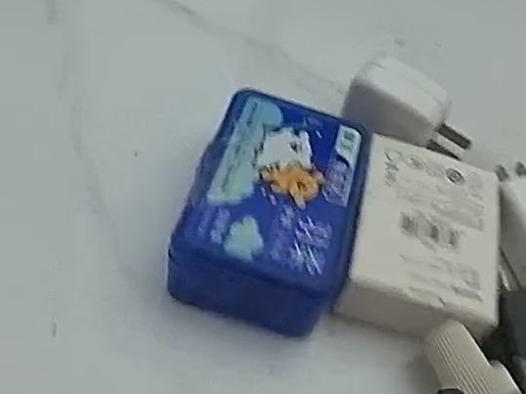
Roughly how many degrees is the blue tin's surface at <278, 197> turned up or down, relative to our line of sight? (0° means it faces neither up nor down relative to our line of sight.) 40 deg up
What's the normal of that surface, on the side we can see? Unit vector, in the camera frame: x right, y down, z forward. [0.20, -0.63, -0.75]
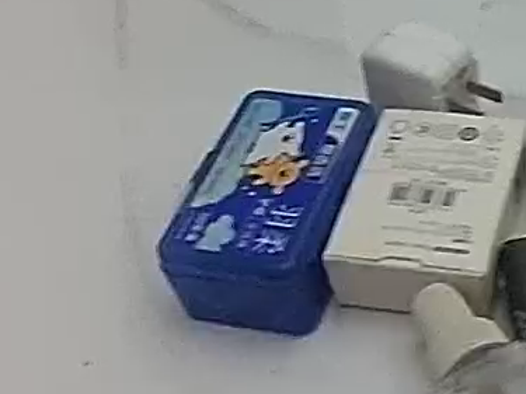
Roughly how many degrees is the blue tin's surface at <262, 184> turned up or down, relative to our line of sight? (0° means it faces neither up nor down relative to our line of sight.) 48 deg up
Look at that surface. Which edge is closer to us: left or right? right
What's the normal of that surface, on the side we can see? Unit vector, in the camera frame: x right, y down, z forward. [-0.24, -0.71, -0.66]
